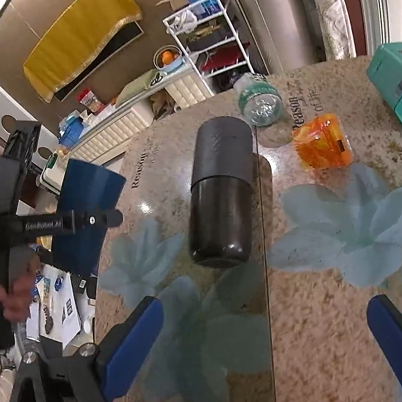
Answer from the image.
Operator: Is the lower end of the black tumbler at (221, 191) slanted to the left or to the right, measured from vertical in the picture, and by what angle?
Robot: 1 degree left.
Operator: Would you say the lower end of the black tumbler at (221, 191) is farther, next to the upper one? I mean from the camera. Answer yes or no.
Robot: No.
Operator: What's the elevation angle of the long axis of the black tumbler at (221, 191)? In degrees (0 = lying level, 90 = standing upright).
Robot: 8 degrees.
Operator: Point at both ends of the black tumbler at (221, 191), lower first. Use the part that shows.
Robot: (220, 267) and (224, 116)
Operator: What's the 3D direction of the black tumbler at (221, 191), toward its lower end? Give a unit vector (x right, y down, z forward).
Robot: [-0.04, 0.93, -0.37]
